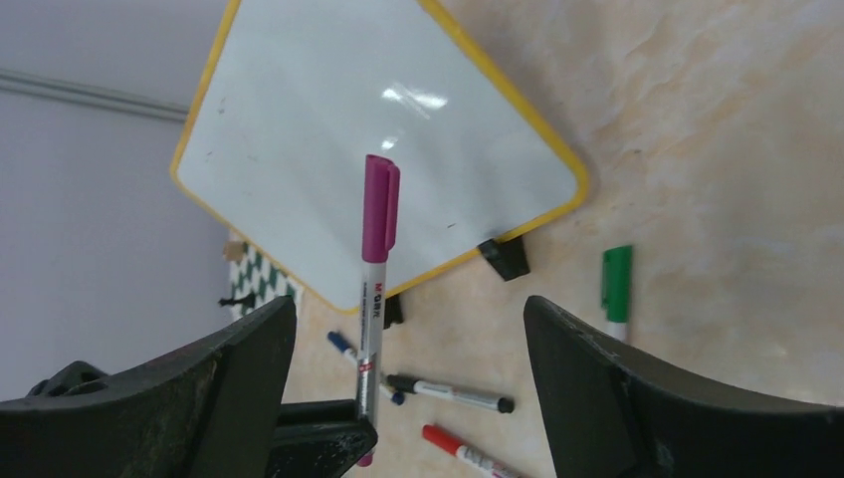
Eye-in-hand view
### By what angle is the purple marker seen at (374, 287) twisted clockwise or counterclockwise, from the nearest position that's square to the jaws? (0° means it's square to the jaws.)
Clockwise by 6 deg

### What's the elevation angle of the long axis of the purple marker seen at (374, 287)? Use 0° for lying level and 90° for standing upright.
7 deg

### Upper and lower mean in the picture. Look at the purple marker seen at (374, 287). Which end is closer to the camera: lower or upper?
Upper

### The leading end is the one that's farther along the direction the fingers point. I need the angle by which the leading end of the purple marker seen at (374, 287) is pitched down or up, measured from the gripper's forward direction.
Up by 56 deg

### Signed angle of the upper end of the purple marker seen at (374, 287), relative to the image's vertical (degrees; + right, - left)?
4

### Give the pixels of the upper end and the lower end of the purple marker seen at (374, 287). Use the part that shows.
(384, 155) and (364, 426)

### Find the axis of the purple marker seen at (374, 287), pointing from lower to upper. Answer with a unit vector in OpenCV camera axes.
(0.10, -0.96, -0.27)

